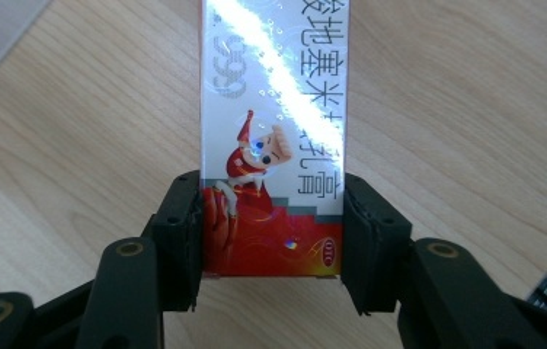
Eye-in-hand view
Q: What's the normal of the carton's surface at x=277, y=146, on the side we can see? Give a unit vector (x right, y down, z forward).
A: [0.09, 0.06, -0.99]
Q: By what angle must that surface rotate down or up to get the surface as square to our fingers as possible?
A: turn it down by 14 degrees
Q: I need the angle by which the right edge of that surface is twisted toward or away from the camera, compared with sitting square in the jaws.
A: toward the camera by 2 degrees
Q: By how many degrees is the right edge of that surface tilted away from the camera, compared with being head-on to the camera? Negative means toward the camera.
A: 6
